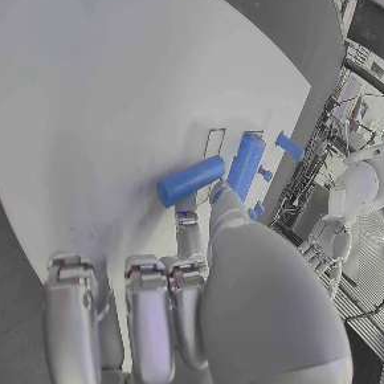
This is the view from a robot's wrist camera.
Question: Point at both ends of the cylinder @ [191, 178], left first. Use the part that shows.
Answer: [158, 195] and [224, 163]

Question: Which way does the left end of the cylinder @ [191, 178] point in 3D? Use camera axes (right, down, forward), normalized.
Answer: x=-0.79, y=0.34, z=-0.50

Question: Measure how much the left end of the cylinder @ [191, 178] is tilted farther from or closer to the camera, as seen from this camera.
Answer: 33 deg closer

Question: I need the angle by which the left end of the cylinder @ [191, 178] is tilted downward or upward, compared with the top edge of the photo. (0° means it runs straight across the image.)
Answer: 26 deg down

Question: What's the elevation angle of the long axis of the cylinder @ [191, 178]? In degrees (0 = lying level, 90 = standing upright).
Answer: 6 deg

